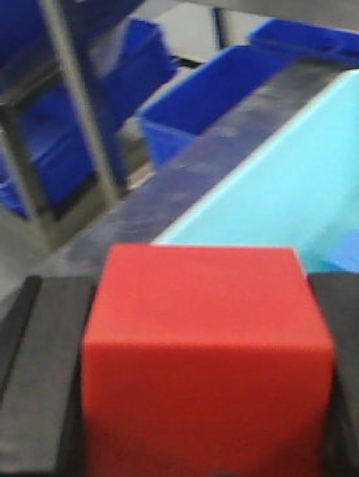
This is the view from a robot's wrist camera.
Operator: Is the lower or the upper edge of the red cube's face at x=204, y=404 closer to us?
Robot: upper
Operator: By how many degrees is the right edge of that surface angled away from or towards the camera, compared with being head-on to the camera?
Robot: 3 degrees away
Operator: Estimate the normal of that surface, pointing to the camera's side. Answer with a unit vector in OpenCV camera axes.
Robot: (0.00, 0.47, -0.89)
